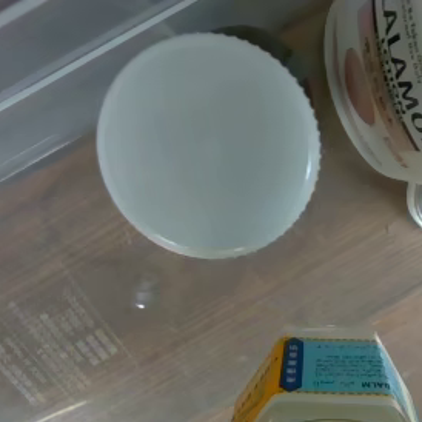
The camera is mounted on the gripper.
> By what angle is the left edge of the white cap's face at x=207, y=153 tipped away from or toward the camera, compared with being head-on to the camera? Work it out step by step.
Normal (right, down, forward): [-0.13, 0.17, -0.98]
Result: 8 degrees away
